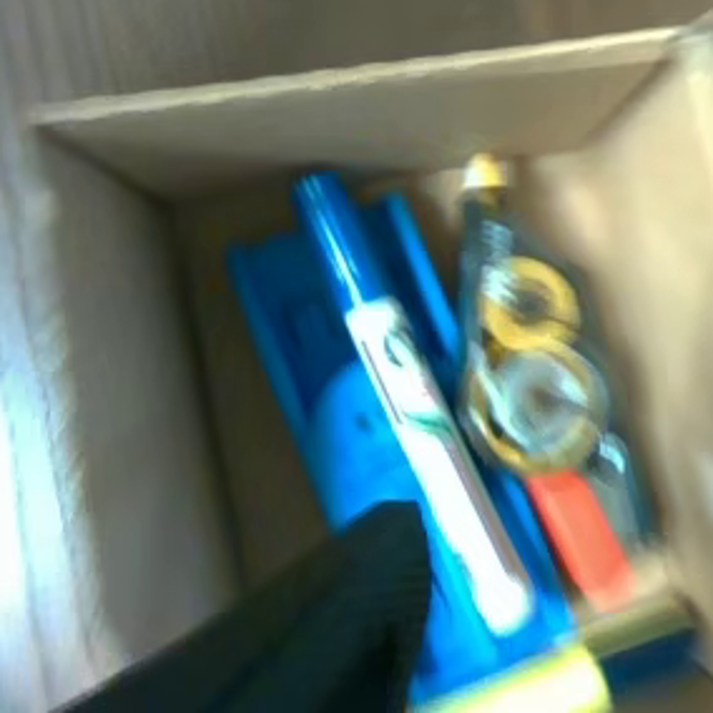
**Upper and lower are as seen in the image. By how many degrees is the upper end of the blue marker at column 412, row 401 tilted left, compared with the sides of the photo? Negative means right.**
25

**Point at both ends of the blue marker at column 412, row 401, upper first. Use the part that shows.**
column 308, row 176 and column 519, row 628

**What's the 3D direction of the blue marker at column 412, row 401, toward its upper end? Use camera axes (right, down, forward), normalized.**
[-0.42, -0.91, -0.05]

